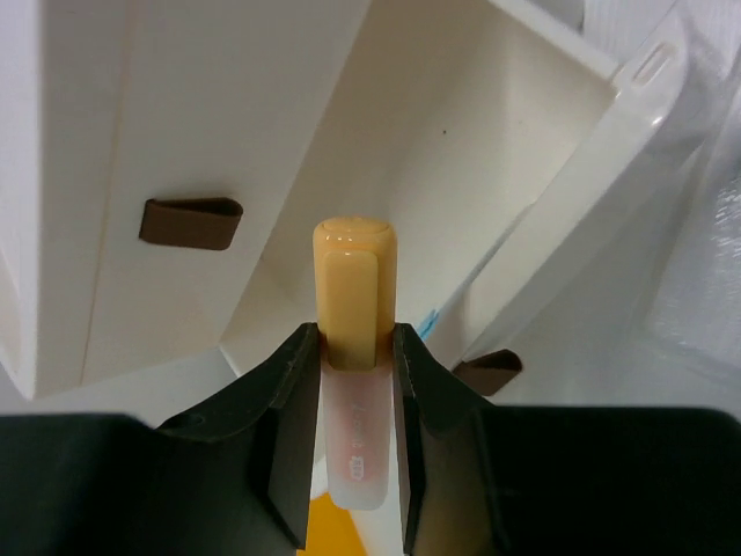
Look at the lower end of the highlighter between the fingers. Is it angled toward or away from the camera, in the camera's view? Away from the camera.
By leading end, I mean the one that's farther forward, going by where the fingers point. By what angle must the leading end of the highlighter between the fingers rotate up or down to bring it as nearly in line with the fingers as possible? Turn it 68° down.
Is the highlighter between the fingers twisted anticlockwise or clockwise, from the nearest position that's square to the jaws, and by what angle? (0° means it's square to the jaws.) 0°.
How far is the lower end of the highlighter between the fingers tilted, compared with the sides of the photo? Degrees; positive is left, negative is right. -2
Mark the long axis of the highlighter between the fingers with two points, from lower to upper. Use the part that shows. [361, 509] and [353, 218]
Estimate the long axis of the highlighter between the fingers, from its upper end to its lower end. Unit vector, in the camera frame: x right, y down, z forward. [0.01, 0.88, 0.47]
